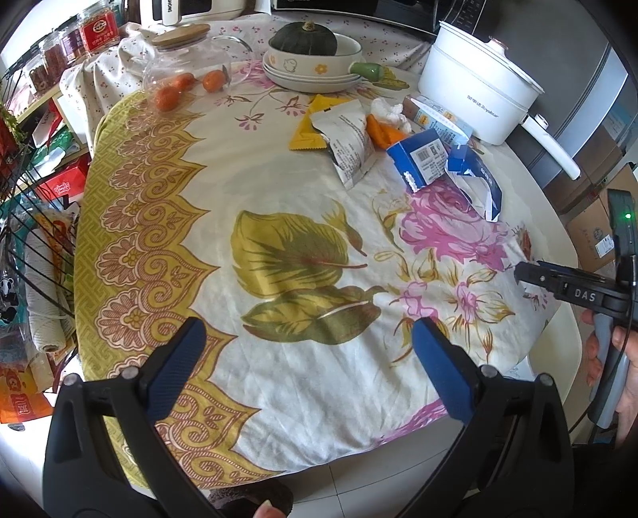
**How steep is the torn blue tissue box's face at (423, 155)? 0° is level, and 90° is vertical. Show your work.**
Normal (right, down, forward): x=0.41, y=-0.07, z=-0.91
Up: x=0.15, y=-0.39, z=-0.91
Result: 23 degrees

